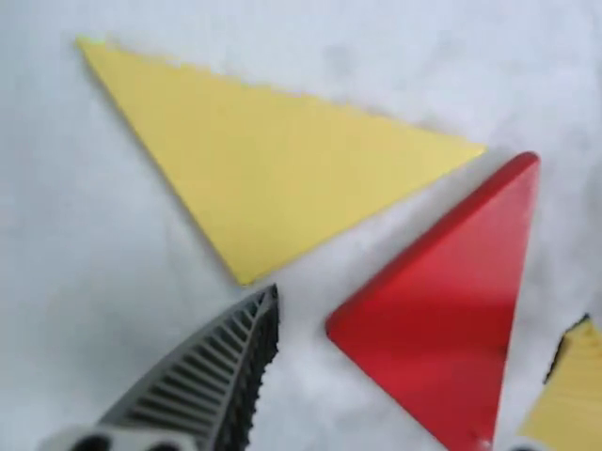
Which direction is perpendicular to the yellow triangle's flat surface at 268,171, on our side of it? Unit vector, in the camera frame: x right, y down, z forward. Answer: x=0.01, y=0.21, z=-0.98
